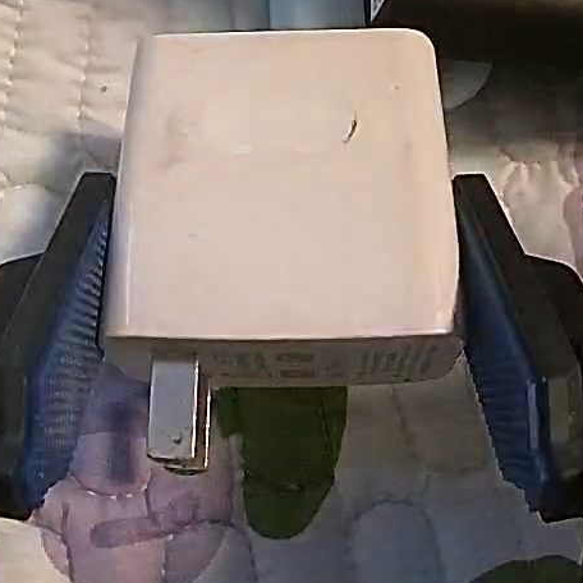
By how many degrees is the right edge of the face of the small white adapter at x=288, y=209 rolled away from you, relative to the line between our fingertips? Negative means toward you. -4
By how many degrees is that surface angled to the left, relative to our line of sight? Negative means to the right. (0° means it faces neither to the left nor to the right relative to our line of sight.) 3
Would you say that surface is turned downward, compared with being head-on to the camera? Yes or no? No.
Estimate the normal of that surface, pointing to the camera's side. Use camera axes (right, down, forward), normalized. x=-0.04, y=-0.34, z=-0.94
